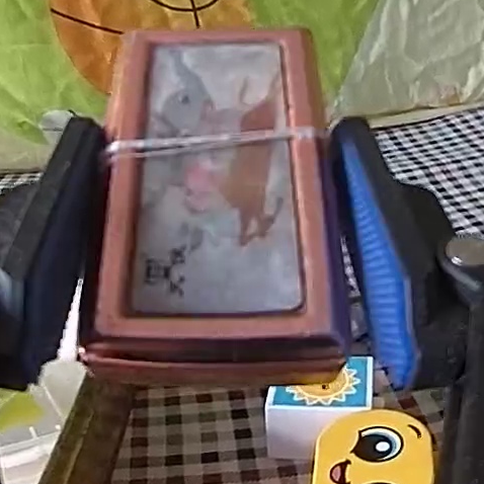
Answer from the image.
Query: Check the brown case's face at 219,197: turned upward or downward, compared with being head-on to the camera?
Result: up
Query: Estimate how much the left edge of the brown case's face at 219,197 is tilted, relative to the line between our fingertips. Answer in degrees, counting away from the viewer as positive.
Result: 1
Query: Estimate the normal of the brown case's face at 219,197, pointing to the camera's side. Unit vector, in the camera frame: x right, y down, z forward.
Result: [0.02, -0.43, -0.90]
